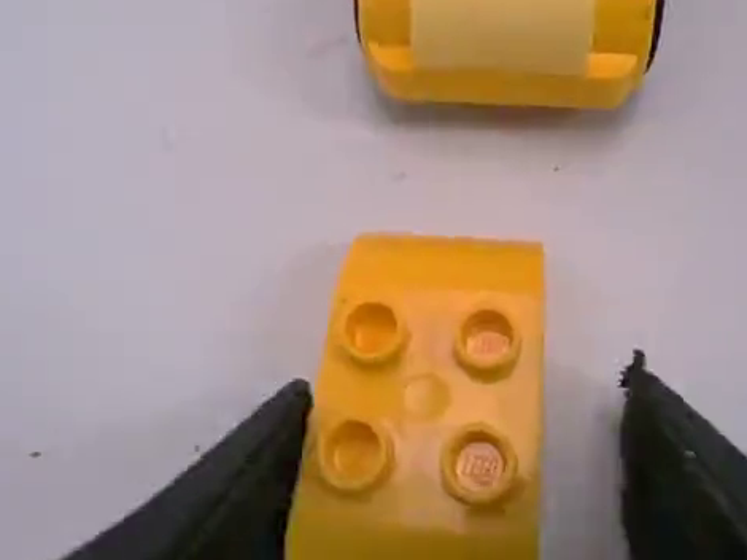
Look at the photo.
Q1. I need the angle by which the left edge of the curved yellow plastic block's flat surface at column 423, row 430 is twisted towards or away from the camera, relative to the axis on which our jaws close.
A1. Away from the camera by 4°.

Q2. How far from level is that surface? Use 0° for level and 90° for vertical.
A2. 3°.

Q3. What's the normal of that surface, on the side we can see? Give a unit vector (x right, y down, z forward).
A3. (-0.20, -0.34, -0.92)

